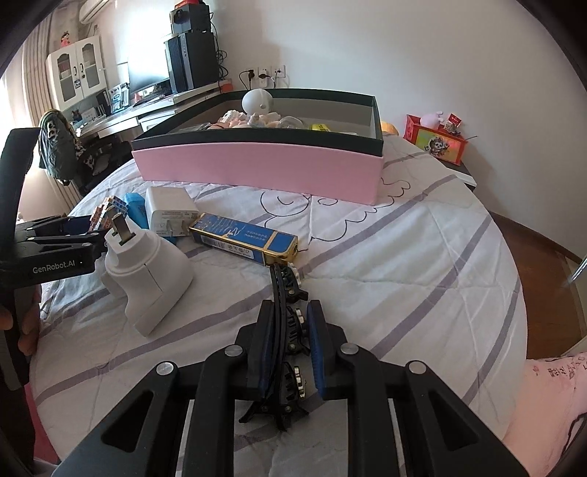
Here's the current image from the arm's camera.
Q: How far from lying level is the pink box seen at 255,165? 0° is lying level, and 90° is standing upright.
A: 1 degree.
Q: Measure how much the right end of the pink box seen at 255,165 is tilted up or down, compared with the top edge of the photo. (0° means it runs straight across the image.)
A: Down by 5 degrees.
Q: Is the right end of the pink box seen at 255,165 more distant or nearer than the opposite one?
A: Nearer.
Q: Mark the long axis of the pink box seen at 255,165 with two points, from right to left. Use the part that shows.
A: 379,185 and 131,164
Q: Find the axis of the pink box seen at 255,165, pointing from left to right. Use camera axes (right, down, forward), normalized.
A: [0.96, 0.20, -0.21]
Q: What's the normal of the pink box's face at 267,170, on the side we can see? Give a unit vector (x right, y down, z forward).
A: [-0.29, 0.68, -0.67]
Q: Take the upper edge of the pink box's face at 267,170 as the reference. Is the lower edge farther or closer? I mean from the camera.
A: Farther.
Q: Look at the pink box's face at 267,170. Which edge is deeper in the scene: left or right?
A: The left edge.
